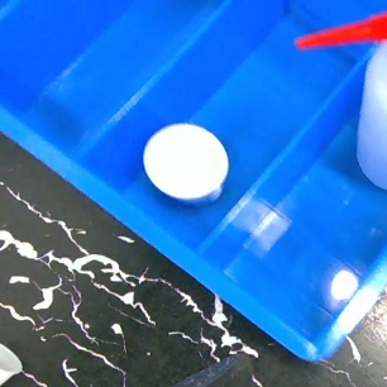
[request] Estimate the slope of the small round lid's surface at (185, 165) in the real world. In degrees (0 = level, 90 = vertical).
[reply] 6°.
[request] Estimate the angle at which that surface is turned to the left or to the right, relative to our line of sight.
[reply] 12° left.
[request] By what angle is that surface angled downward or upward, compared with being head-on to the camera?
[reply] 17° up.
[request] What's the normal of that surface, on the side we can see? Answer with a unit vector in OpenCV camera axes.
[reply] (-0.20, -0.23, -0.95)
